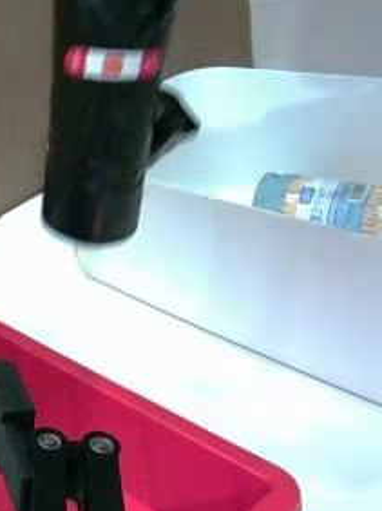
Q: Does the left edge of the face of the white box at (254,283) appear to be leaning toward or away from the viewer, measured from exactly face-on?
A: Away.
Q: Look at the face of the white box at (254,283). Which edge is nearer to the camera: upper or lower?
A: Upper.
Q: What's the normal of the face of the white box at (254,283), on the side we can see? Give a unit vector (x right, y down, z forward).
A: [-0.60, 0.53, -0.60]
